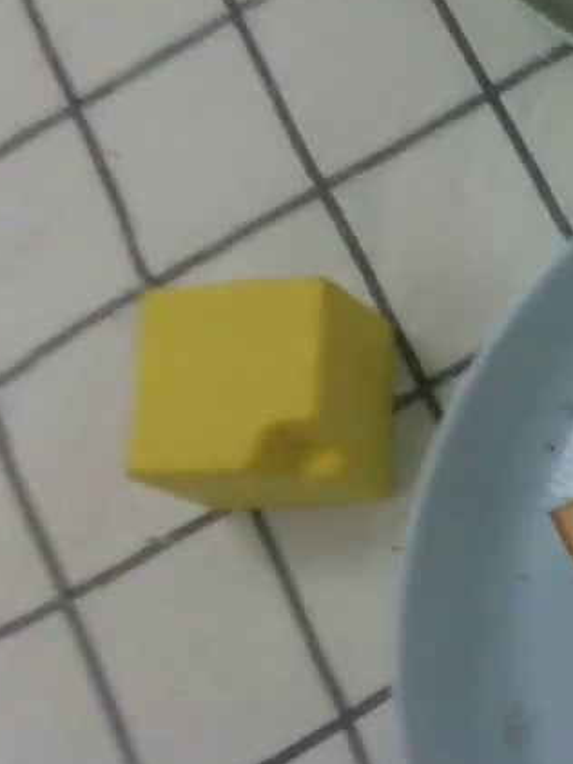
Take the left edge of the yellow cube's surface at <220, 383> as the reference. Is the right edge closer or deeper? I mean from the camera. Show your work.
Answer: Normal (right, down, forward): [-0.41, -0.21, -0.89]
Result: Closer
